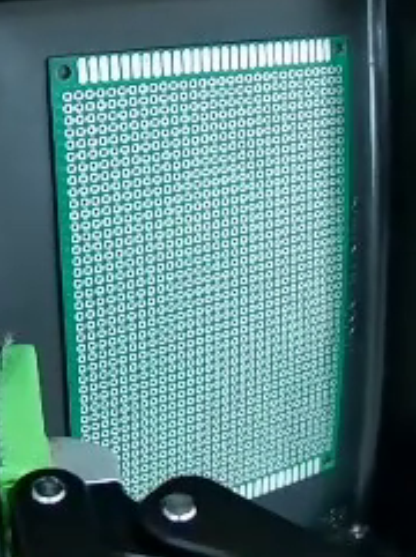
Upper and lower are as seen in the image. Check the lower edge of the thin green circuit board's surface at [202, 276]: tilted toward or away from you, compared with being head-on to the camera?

Away.

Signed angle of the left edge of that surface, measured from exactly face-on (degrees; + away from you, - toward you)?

-34

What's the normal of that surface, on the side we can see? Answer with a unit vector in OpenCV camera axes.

[0.54, 0.27, -0.79]

